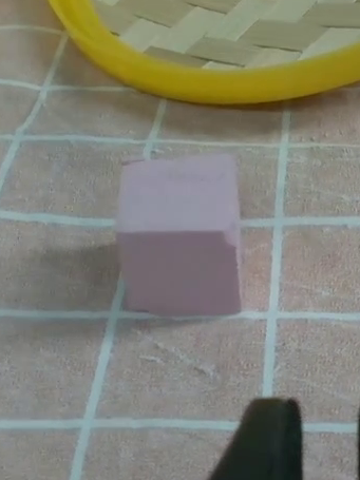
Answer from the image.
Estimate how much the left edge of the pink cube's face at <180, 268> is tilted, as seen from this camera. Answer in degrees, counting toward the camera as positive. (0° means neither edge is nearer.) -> -7
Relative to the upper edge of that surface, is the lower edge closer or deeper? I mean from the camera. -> Deeper.
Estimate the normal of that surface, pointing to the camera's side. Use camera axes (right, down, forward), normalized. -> (-0.09, 0.68, -0.72)
